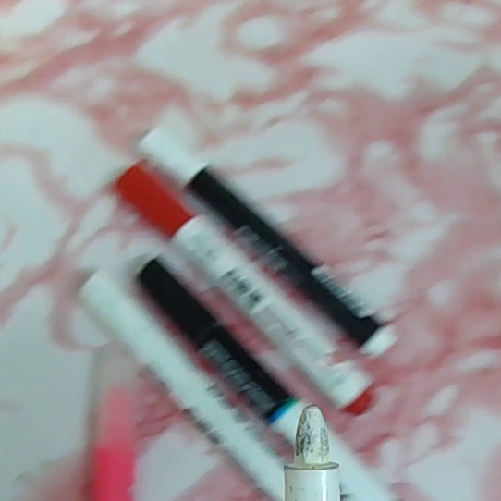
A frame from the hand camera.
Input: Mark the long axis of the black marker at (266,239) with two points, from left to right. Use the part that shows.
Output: (146,133) and (385,351)
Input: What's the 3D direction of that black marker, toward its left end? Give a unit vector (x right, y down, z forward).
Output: (-0.72, -0.67, 0.20)
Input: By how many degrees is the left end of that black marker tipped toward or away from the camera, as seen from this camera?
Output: 12 degrees away
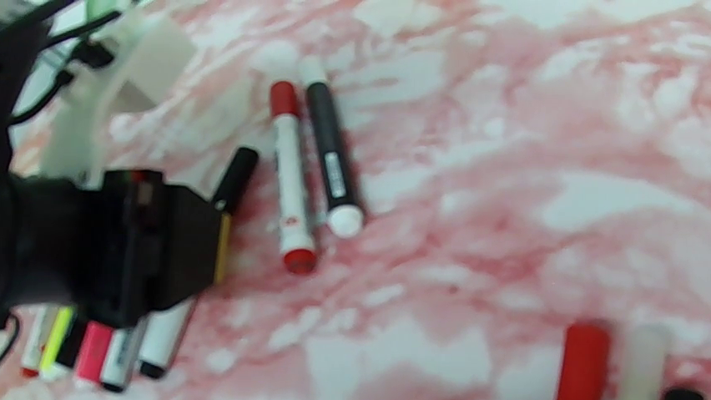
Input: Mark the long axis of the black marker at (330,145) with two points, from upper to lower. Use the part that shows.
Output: (309,57) and (351,237)
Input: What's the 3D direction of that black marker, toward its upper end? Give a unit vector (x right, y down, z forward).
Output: (-0.17, -0.72, 0.67)
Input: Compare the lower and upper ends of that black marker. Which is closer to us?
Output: Lower
